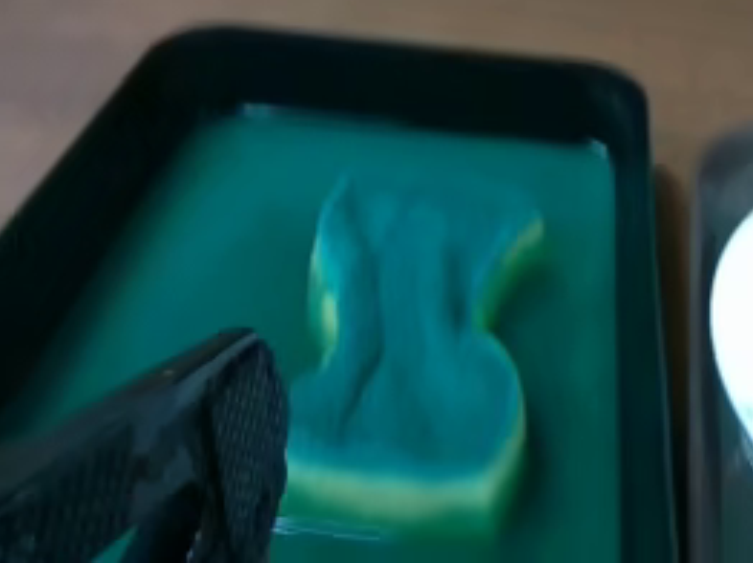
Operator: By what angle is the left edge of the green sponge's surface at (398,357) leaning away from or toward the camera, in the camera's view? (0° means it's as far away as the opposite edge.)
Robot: 5 degrees away
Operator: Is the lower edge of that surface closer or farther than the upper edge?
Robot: closer
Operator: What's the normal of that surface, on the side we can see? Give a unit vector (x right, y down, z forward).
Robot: (-0.08, -0.68, -0.73)
